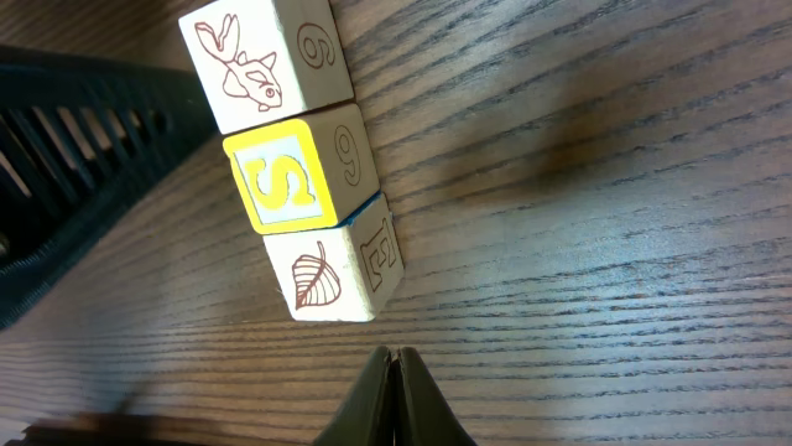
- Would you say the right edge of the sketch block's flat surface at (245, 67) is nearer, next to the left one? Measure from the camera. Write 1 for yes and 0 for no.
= 1
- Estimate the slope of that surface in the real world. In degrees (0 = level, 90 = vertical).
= 3 deg
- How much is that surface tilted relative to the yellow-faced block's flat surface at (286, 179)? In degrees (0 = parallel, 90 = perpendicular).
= 2 deg
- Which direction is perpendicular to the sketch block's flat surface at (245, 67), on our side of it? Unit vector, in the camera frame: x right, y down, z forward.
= x=-0.29, y=0.38, z=-0.88
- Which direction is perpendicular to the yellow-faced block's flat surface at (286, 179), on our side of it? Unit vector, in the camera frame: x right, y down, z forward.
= x=-0.32, y=0.37, z=-0.87
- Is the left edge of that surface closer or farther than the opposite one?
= farther
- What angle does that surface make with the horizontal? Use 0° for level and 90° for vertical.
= 2 deg
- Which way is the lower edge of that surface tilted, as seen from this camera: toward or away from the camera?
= away
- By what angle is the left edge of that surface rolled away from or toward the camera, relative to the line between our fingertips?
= 18 deg away
